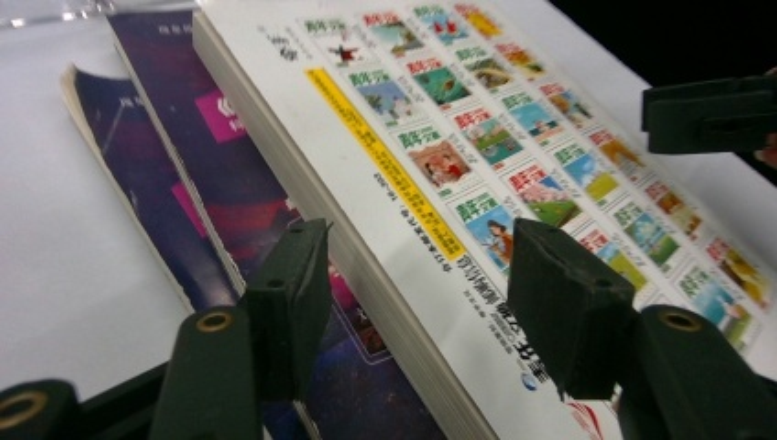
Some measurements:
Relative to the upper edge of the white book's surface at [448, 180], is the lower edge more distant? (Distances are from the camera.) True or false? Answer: false
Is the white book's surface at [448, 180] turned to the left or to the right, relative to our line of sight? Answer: right
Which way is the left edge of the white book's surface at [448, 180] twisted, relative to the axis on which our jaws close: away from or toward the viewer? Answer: toward
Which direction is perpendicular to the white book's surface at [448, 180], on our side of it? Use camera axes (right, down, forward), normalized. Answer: x=0.31, y=-0.53, z=-0.79
